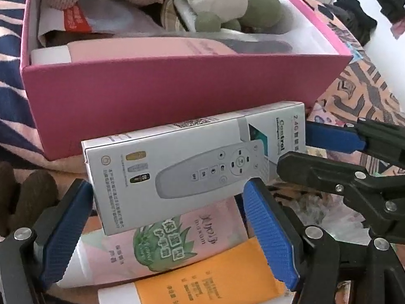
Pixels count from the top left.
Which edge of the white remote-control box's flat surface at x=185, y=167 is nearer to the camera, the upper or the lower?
Upper.
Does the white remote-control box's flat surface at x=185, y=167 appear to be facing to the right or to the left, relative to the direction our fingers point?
Right.
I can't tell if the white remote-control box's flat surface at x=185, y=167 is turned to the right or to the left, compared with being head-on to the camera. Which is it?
Right.
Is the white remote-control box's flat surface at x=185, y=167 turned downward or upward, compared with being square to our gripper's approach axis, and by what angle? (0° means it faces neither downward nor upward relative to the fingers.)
17° up.
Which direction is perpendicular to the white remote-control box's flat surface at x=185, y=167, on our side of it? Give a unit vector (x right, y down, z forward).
x=0.49, y=0.10, z=-0.87
